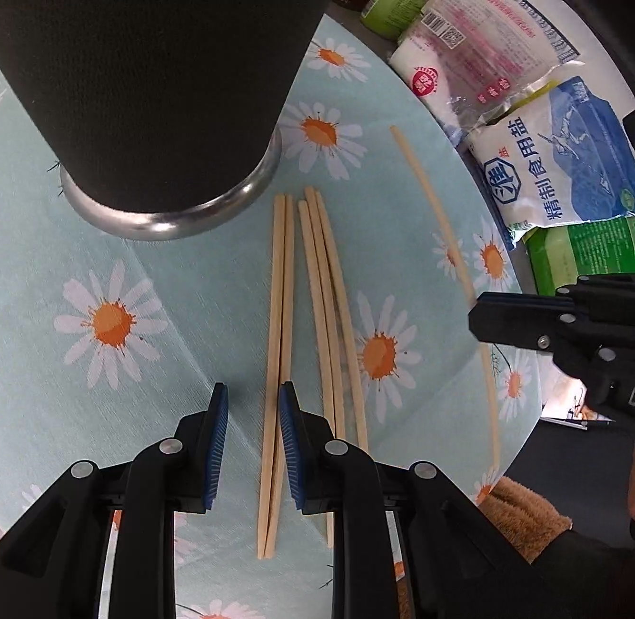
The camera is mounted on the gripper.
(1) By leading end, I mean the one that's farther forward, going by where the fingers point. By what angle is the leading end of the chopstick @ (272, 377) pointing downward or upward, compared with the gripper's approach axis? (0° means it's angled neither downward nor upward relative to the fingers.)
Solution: upward by 70 degrees
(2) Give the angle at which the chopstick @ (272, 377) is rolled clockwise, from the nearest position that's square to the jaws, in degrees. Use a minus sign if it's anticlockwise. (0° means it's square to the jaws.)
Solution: 3
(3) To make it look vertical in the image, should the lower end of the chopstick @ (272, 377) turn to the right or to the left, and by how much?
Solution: turn it to the right by 3 degrees
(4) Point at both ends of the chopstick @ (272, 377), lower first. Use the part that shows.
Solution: (260, 558) and (279, 194)
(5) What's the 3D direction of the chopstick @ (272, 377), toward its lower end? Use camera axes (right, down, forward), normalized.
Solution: (-0.03, 0.99, -0.11)
